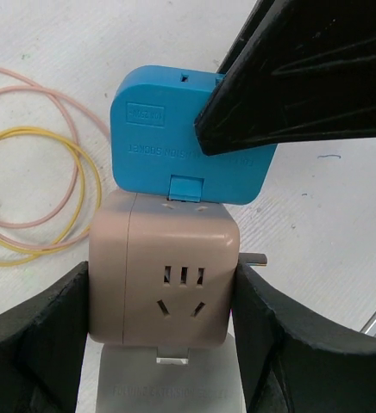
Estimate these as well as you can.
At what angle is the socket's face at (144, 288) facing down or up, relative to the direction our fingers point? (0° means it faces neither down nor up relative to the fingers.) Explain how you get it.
Normal (right, down, forward): x=0.09, y=0.25, z=-0.97
Fingers: x=-0.02, y=-0.74, z=0.67
Result: 33° up
